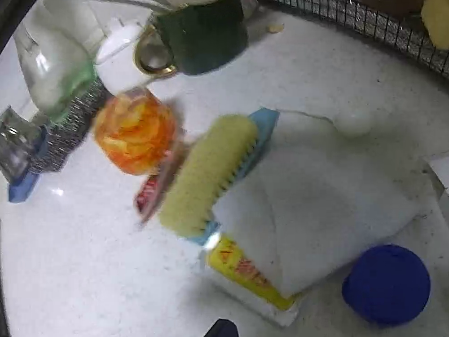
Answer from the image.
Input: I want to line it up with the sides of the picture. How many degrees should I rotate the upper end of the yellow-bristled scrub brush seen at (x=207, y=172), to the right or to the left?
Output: Turn it 32° left
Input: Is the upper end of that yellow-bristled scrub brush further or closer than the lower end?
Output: Further
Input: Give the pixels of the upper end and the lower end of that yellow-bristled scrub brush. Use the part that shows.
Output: (x=246, y=116) and (x=174, y=232)
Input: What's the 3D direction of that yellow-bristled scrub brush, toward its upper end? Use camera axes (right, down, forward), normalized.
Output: x=0.53, y=-0.82, z=0.21
